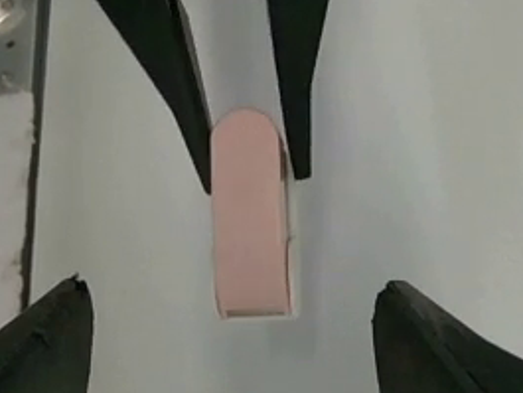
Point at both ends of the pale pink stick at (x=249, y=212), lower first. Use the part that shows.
(x=255, y=316) and (x=243, y=109)
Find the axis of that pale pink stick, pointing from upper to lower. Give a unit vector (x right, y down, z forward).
x=0.06, y=0.99, z=-0.11
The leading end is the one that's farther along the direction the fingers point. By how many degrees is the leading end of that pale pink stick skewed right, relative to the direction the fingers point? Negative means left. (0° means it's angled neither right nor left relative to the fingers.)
-4
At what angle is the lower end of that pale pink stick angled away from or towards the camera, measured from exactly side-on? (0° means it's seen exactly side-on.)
Towards by 5 deg
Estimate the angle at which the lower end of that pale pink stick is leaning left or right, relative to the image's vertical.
Right by 3 deg
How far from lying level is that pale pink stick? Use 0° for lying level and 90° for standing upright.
14 deg
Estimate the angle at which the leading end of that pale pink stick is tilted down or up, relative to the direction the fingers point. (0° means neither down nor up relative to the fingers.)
Up by 34 deg
